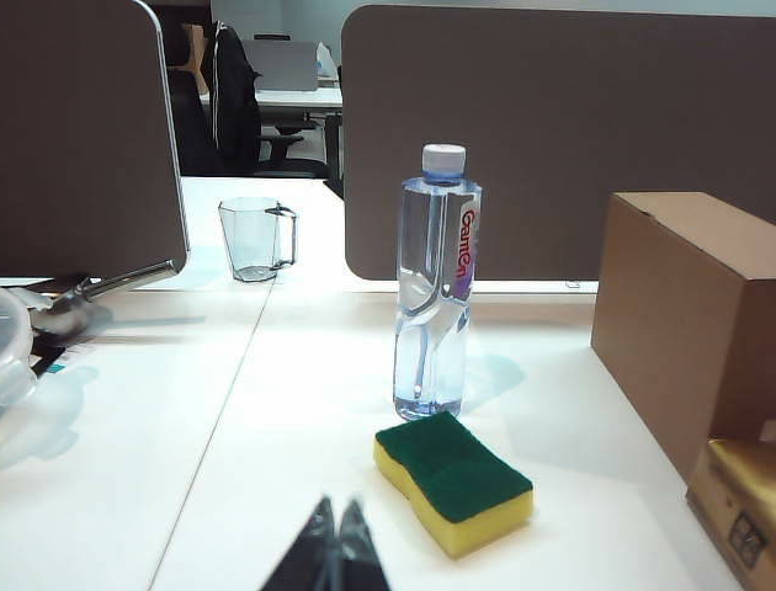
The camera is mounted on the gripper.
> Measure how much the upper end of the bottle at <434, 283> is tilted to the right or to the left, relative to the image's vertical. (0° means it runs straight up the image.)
To the right by 3°
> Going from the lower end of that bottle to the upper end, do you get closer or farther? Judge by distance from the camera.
Closer
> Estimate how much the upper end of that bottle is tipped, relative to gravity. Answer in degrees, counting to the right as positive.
0
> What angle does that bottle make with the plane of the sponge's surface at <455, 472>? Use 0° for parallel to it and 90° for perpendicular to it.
88°
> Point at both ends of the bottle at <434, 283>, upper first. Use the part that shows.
<442, 144> and <426, 421>
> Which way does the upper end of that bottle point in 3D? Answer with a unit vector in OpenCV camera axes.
[0.02, -0.91, -0.41]
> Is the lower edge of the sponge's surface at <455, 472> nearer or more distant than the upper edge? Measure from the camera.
Nearer
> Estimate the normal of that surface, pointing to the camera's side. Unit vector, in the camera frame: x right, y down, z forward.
[0.00, -0.92, -0.39]
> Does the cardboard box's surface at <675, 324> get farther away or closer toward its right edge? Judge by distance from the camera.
Closer
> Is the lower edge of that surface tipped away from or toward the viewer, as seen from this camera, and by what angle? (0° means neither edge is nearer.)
Away from the viewer by 3°
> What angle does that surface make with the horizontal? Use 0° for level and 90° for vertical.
88°
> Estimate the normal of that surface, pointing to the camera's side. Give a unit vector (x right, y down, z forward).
[-1.00, 0.01, 0.02]
